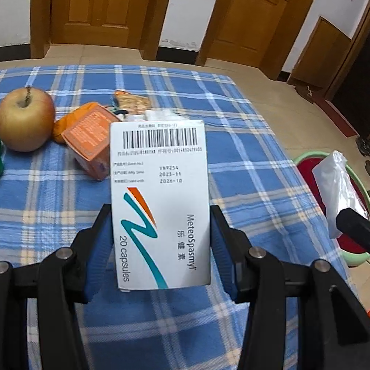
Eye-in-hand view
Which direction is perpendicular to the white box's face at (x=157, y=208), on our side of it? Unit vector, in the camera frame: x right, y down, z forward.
x=0.13, y=0.00, z=-0.99
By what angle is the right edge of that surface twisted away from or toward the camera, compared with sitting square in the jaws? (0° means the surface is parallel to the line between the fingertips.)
1 degree away from the camera
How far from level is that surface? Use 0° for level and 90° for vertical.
37 degrees
